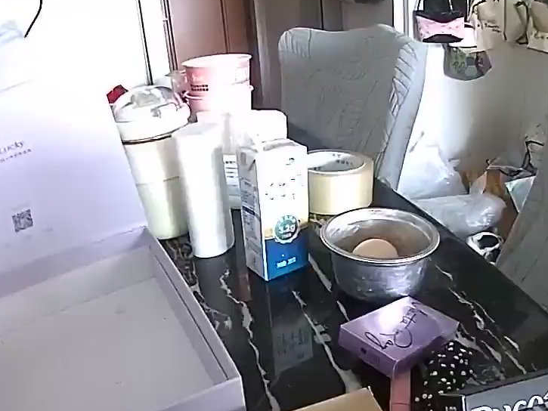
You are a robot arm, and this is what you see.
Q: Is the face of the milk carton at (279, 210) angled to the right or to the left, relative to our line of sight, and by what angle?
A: 34 degrees right
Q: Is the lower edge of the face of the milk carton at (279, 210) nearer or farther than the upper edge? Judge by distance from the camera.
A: Farther
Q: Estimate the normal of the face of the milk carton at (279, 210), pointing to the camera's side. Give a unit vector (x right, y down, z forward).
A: (0.52, 0.31, -0.80)
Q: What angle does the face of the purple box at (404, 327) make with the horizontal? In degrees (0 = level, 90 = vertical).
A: 11 degrees
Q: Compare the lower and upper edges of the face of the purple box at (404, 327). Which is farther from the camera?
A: Upper
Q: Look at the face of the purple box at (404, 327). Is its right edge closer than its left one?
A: No
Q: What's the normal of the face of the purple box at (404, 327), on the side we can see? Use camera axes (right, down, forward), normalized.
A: (0.09, -0.95, -0.30)
